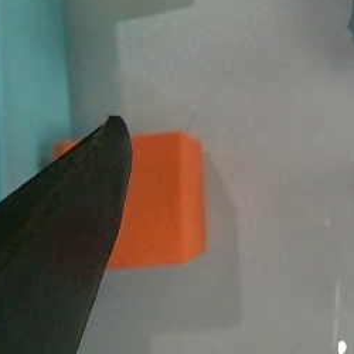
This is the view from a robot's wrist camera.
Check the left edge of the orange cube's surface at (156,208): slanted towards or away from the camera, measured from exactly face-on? away
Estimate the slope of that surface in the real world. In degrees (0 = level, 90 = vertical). 1 degree
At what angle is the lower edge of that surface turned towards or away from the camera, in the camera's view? towards by 1 degree
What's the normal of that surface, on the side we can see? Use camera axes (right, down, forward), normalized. [-0.20, -0.07, -0.98]
